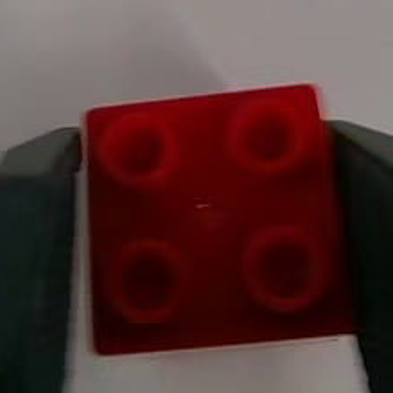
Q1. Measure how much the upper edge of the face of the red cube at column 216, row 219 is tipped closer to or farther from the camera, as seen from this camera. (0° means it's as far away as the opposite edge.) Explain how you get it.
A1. Normal (right, down, forward): (-0.05, -0.11, -0.99)
Result: 5° farther from the camera

